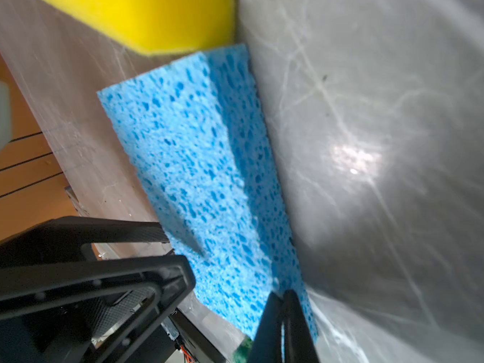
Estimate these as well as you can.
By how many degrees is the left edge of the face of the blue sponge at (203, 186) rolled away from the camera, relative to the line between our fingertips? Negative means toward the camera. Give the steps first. Normal (right, down, forward): x=-0.66, y=0.48, z=-0.57
Line between the fingertips: x=0.99, y=0.00, z=-0.15
Result: 35
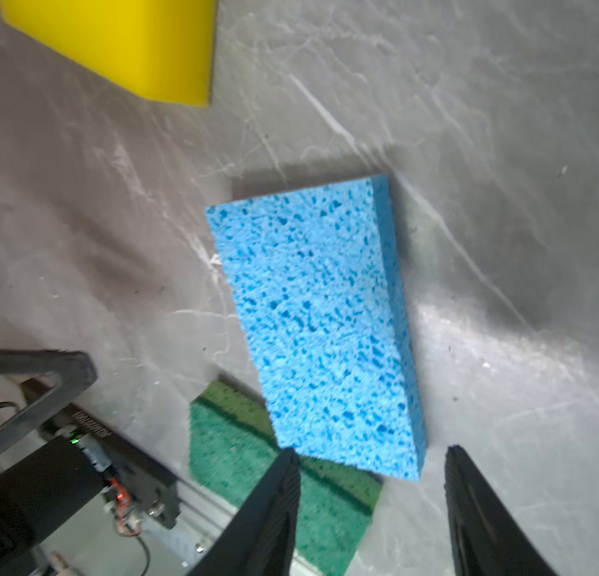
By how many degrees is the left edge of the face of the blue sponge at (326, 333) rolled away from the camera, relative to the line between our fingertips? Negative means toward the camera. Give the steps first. Normal (right, down, forward): x=-0.55, y=0.35, z=-0.75
Line between the fingertips: x=0.98, y=0.00, z=-0.21
Result: 23
